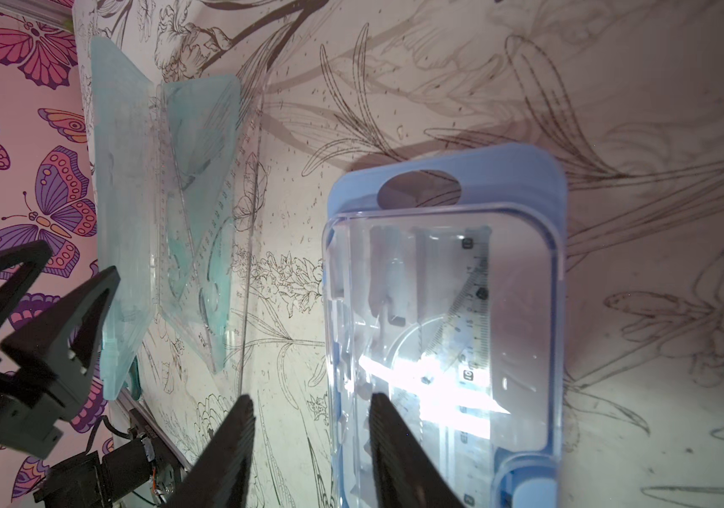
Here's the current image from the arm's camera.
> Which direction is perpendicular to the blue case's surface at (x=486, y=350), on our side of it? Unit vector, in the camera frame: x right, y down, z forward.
(-0.60, 0.13, -0.79)
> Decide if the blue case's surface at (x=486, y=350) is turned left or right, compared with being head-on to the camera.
Left.
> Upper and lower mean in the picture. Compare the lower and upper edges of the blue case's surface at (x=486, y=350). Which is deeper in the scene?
Lower.
